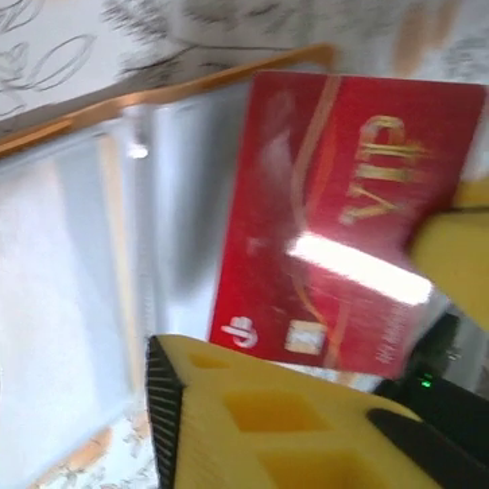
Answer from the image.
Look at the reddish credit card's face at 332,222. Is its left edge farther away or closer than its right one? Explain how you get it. Normal (right, down, forward): (0.07, 0.40, -0.91)
Result: Closer.
